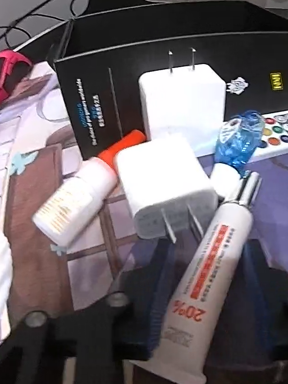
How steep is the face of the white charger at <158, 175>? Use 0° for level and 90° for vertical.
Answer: 1 degree
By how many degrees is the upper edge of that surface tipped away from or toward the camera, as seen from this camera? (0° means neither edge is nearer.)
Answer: Away by 43 degrees
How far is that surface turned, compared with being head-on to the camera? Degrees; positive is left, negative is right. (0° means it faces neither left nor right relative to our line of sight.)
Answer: 8
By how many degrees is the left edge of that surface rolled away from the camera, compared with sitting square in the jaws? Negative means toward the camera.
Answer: -1
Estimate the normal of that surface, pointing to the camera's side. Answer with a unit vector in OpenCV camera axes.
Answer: [-0.14, -0.64, -0.76]
